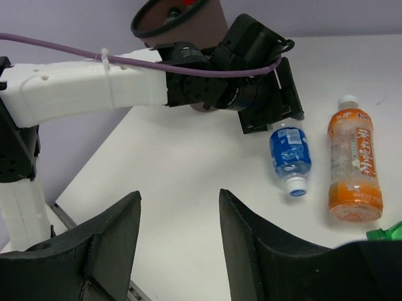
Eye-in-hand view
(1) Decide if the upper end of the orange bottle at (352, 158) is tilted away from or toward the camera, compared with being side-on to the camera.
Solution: away
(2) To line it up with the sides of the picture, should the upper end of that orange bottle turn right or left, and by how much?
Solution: turn it right by 3°
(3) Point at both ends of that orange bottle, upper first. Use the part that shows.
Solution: (348, 95) and (355, 221)
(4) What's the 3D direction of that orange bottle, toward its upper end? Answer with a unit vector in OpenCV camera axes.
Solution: [0.23, -0.82, 0.53]
